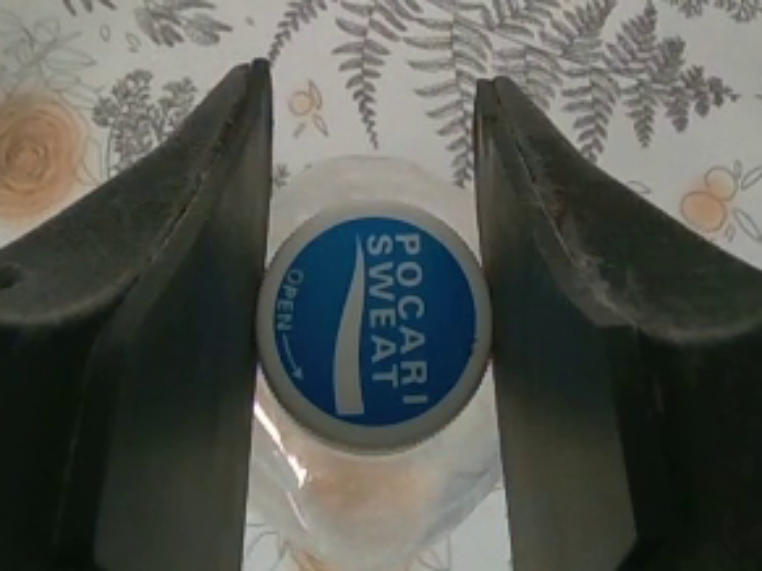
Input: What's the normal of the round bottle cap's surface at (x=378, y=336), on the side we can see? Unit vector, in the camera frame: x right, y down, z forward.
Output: [0.01, -0.17, -0.99]
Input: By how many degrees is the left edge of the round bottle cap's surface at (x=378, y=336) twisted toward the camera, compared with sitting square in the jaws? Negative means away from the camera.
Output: 1
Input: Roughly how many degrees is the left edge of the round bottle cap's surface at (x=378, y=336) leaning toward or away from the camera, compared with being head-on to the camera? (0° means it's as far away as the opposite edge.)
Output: 1 degree toward
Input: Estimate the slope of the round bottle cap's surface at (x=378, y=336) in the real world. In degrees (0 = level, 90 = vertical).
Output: 7 degrees
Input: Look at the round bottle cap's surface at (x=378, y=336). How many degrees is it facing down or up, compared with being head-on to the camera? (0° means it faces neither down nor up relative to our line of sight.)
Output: 7 degrees up
